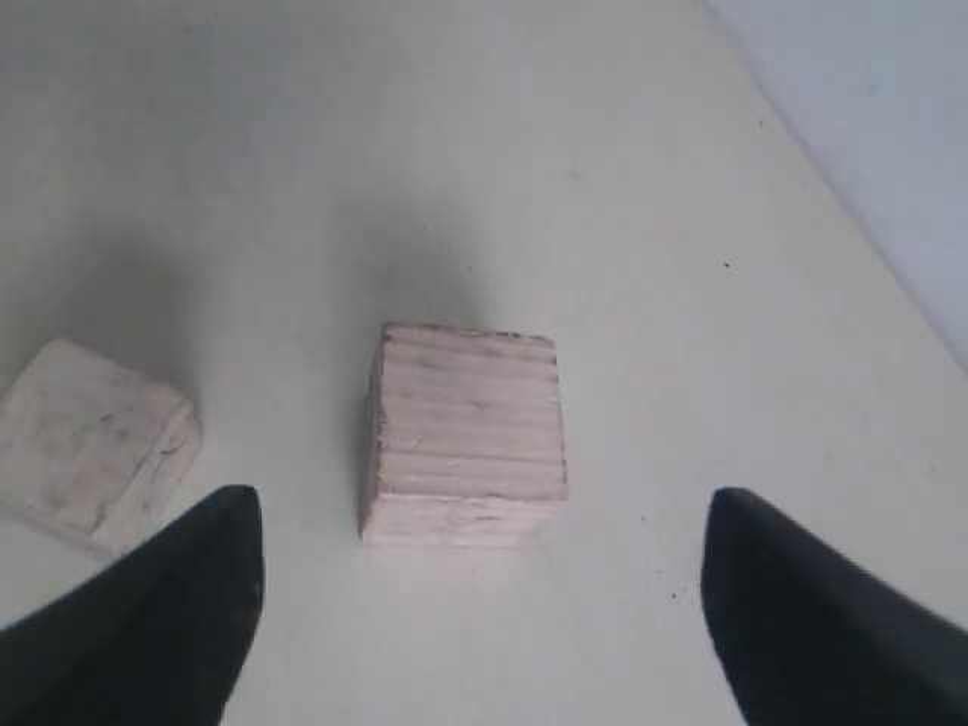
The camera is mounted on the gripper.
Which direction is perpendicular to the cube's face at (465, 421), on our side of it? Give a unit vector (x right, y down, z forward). x=0.17, y=-0.40, z=-0.90
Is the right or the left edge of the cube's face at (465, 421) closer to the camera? The left edge
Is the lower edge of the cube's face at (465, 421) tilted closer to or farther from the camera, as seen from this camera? Closer to the camera
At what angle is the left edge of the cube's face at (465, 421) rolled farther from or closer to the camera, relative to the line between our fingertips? 8° closer to the camera
